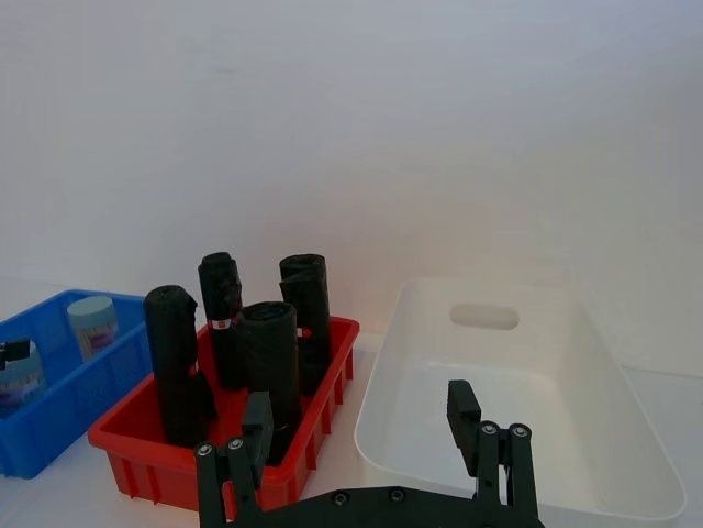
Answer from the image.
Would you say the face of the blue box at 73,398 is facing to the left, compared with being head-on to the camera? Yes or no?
no
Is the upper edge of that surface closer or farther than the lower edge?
closer
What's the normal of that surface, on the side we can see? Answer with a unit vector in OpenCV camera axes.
x=0.96, y=0.16, z=-0.22
